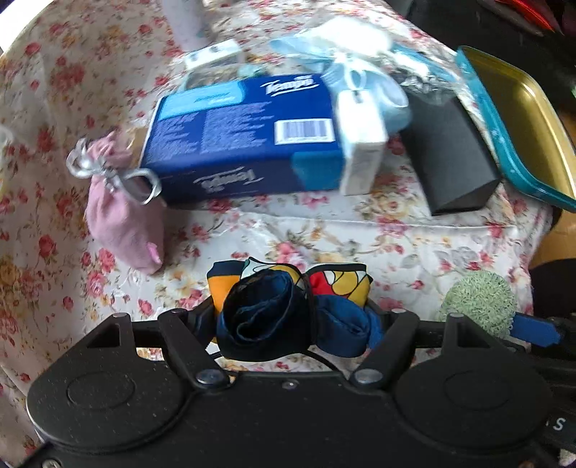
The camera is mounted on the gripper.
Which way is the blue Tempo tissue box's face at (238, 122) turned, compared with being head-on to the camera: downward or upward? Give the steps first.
Normal (right, down, forward): (-0.08, -0.30, -0.95)
Result: Up

